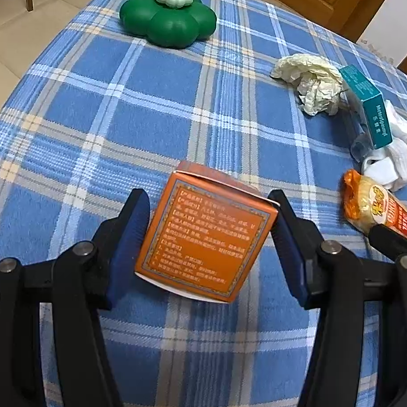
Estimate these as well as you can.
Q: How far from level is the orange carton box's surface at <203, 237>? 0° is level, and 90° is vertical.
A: 36°.
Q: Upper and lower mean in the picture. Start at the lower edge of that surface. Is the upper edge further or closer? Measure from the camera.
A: Closer.
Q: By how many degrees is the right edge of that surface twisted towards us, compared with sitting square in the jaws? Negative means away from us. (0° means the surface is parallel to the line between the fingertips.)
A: -2
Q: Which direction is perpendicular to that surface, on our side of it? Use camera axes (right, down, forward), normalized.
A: [0.02, 0.20, -0.98]
